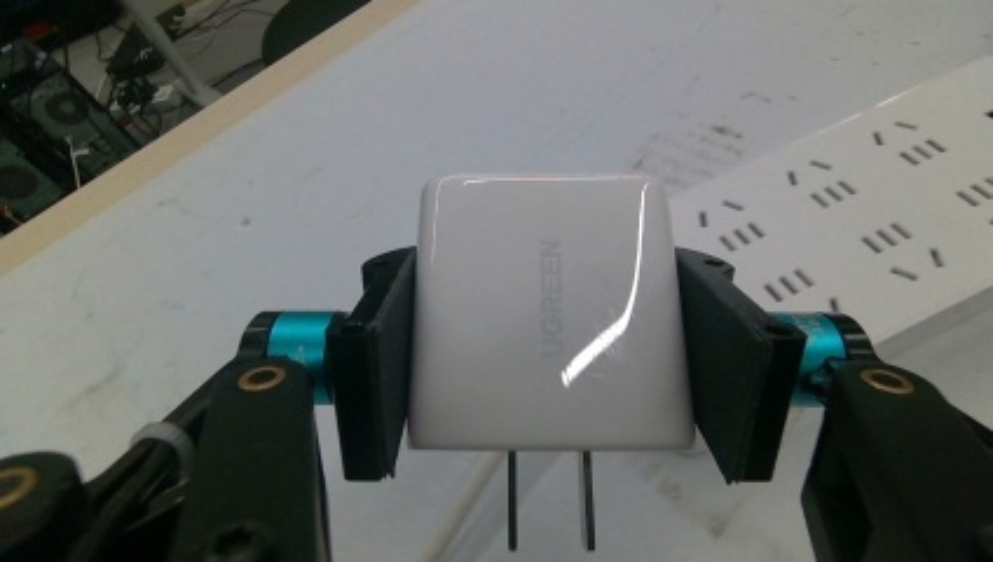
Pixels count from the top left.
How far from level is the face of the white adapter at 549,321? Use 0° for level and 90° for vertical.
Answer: 24 degrees
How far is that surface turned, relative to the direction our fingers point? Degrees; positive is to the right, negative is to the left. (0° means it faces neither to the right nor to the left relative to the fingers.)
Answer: -4
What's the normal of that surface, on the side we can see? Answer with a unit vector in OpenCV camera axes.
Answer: [-0.06, -0.18, -0.98]
